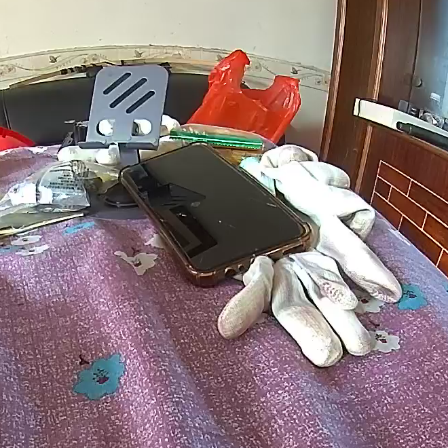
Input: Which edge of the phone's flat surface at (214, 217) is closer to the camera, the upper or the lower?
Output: lower
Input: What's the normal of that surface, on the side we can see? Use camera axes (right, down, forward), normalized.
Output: x=-0.18, y=-0.79, z=-0.59
